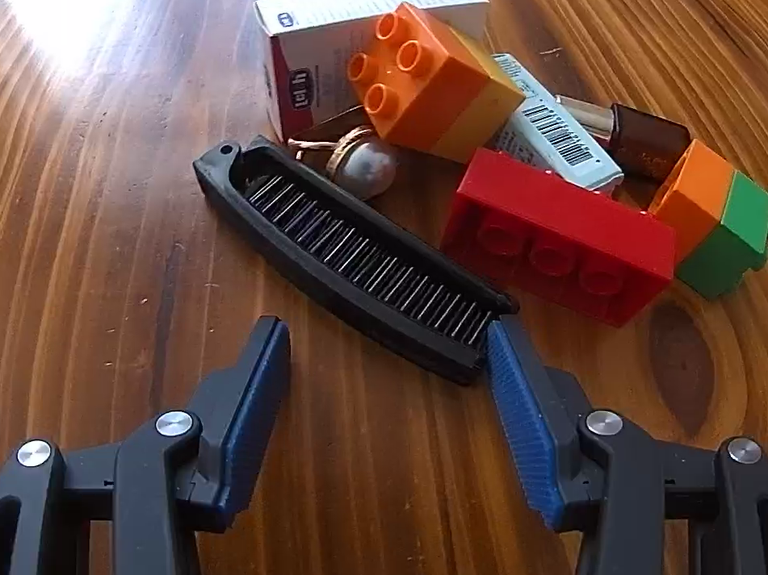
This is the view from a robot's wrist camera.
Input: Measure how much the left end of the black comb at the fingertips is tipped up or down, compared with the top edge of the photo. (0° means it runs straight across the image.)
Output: 36 deg up.
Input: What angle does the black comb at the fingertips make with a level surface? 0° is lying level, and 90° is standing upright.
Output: 3 deg.
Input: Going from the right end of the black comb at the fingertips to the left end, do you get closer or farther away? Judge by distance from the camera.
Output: Farther away.
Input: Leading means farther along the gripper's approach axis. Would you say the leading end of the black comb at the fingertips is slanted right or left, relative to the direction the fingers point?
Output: Left.
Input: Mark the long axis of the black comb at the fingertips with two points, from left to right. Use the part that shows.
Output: (203, 150) and (491, 357)
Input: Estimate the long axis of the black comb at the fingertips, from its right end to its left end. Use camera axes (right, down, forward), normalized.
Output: [-0.80, -0.57, 0.17]
